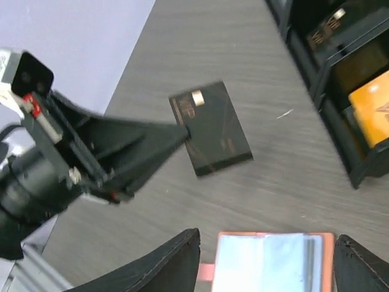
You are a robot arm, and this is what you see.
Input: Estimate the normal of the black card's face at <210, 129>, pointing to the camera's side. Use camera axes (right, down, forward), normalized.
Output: [-0.17, -0.42, -0.89]
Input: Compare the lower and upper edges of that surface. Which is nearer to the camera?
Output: Lower
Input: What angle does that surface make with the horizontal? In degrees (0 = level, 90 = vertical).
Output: 31 deg
